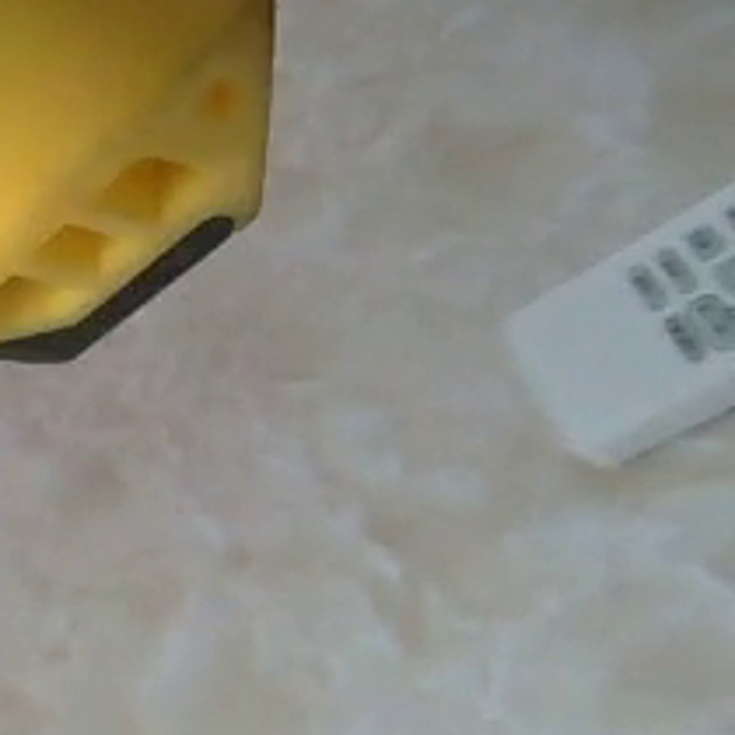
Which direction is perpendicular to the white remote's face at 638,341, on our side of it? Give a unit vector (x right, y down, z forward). x=-0.56, y=-0.45, z=-0.70
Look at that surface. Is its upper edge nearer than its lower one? No.
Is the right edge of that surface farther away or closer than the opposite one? Closer.
